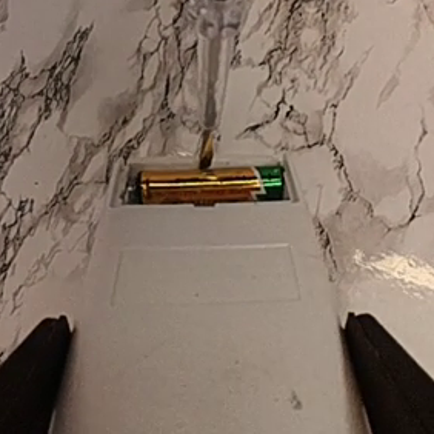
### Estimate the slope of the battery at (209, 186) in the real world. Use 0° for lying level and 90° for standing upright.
19°.

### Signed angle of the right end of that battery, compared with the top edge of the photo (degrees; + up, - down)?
2

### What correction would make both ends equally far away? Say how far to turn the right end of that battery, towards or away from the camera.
Turn it 3° towards the camera.

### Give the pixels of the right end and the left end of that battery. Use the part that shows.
(284, 183) and (134, 188)

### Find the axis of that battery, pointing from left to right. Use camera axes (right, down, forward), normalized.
(1.00, -0.04, 0.06)

